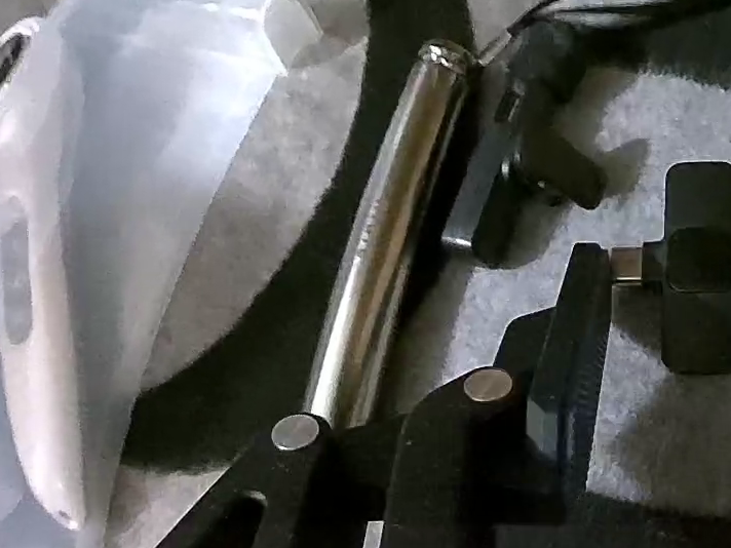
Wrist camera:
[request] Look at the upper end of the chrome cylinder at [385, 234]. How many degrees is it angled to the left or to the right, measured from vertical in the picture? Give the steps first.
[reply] Ends: upper [455, 43]; lower [331, 428]
Result: right by 18°
